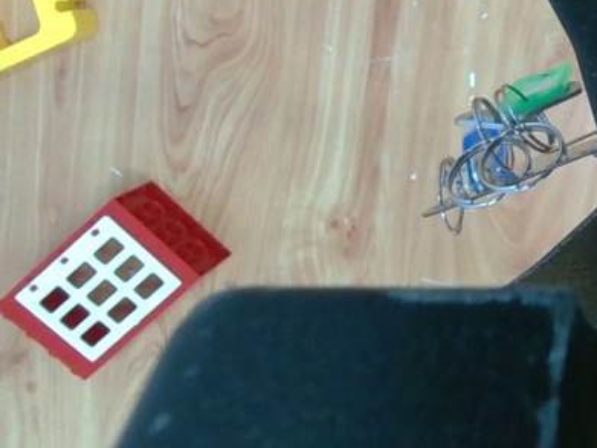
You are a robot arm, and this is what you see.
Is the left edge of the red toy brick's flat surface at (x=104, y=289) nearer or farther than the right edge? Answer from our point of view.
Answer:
Farther
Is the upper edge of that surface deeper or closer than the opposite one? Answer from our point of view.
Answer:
Closer
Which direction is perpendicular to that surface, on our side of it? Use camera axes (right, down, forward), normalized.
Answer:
[-0.40, 0.36, -0.84]
